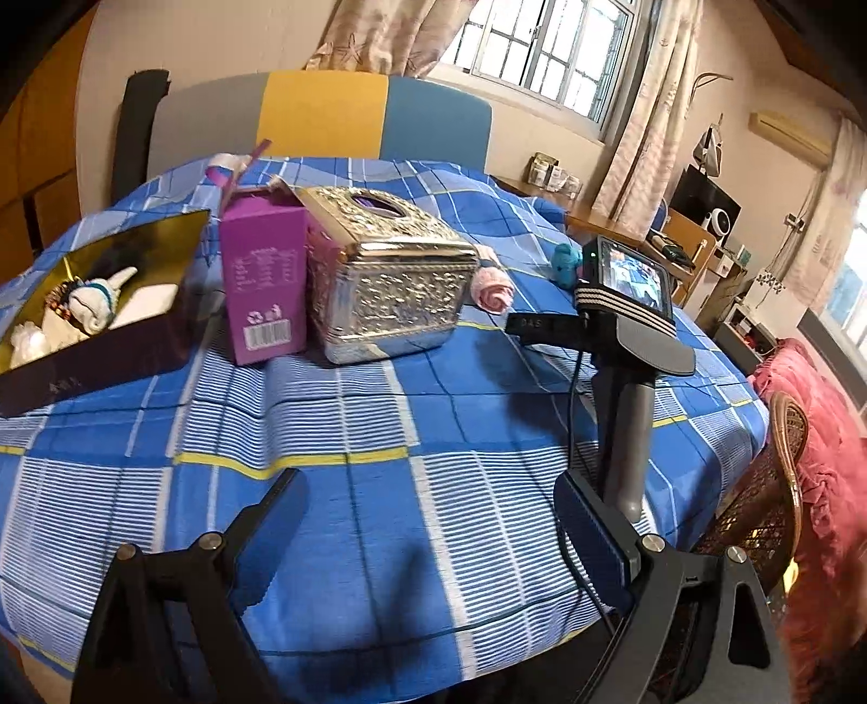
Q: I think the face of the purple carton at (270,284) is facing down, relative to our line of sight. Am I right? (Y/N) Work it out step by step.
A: Normal (right, down, forward): [0.51, 0.59, -0.62]
Result: Y
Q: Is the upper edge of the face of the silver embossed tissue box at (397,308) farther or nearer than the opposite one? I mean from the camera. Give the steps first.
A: Normal (right, down, forward): [0.51, 0.60, -0.62]
Result: Nearer
